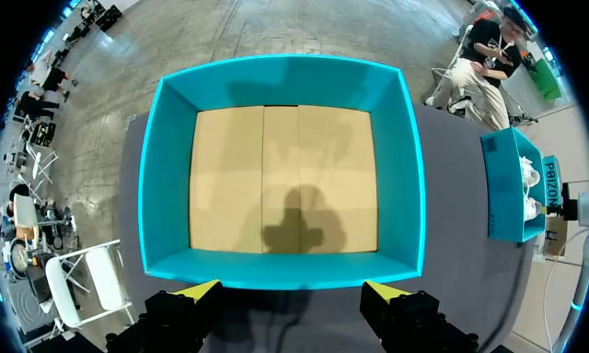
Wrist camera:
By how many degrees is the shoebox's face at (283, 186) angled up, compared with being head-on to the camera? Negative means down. 6
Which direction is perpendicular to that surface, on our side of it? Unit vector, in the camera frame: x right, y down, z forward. x=0.02, y=-0.16, z=-0.99
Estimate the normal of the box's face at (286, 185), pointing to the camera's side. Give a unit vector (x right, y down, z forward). x=0.02, y=-0.16, z=-0.99
